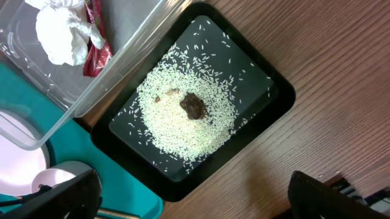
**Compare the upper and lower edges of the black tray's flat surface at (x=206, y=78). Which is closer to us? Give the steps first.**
Normal (right, down, forward): x=-0.10, y=0.32, z=-0.94
Result: upper

